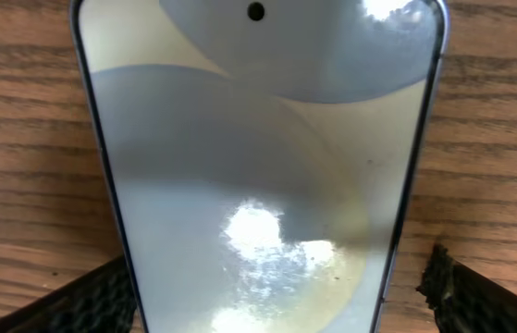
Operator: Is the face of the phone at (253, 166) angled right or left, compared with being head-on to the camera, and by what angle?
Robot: Left by 4 degrees
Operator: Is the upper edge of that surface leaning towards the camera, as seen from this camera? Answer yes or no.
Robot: Yes
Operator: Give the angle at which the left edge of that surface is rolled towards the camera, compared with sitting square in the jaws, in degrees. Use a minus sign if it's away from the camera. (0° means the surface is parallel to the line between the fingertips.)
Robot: 0
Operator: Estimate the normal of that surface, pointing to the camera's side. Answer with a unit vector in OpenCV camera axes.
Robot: (-0.06, 0.39, -0.92)
